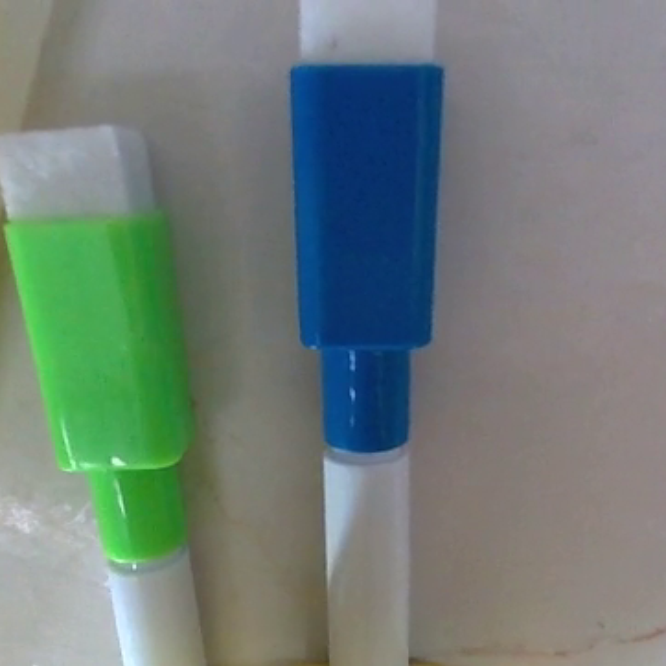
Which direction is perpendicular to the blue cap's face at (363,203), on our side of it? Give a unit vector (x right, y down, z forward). [-0.05, 0.21, -0.98]
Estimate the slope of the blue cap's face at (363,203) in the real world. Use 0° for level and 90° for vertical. 1°
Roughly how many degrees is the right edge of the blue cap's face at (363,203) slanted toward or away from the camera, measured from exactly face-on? 0°
